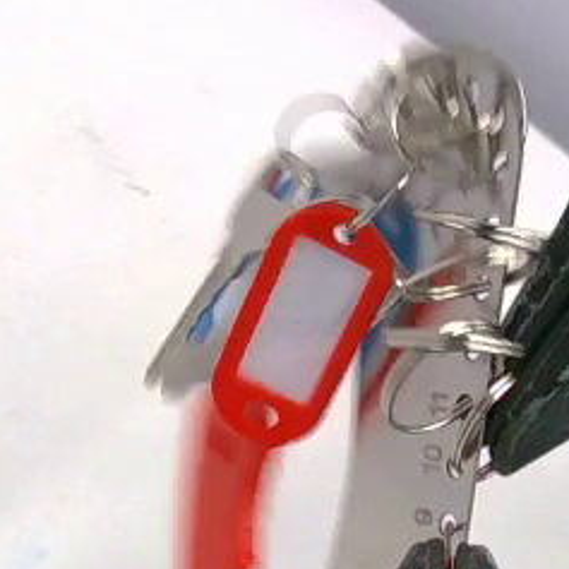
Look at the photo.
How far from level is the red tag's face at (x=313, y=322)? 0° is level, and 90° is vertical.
43 degrees
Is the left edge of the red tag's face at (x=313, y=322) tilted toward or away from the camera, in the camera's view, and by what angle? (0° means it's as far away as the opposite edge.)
Away from the camera by 3 degrees
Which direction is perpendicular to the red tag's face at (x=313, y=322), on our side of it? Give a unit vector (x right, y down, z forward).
x=-0.08, y=-0.02, z=-1.00
